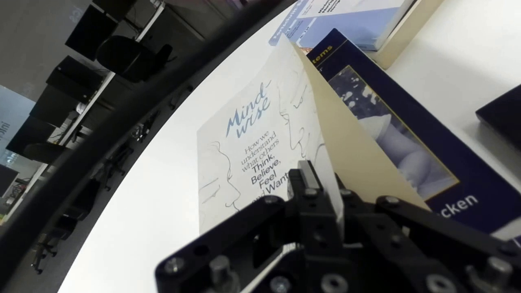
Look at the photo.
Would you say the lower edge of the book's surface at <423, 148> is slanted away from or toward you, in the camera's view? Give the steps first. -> Normal (right, down, forward): [-0.68, -0.47, -0.56]
Result: Toward
